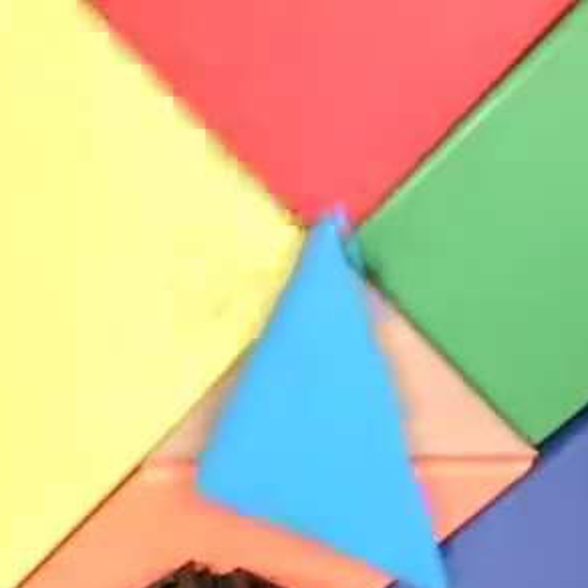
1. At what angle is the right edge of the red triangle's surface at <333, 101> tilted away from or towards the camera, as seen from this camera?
Away by 4°.
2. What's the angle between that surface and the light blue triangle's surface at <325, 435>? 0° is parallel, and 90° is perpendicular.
2°.
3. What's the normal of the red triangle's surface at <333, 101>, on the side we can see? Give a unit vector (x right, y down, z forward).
[0.03, 0.28, -0.96]
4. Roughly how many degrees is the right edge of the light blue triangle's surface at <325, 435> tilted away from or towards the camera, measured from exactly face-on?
Away by 2°.
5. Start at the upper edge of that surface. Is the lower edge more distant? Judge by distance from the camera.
Yep.
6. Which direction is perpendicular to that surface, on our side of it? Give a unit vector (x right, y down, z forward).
[0.00, 0.31, -0.95]
